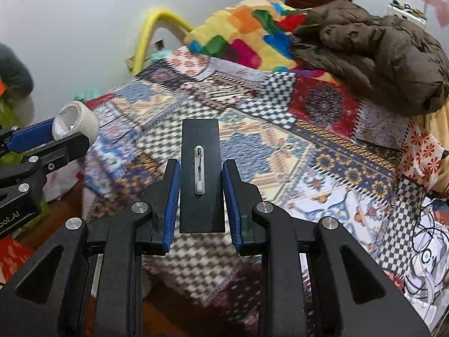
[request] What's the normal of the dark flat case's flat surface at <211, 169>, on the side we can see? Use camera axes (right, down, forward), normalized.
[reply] (0.10, -0.38, -0.92)
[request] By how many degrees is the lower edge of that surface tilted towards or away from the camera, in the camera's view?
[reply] 22° towards.
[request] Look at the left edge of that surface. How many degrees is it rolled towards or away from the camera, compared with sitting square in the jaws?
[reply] 1° away.
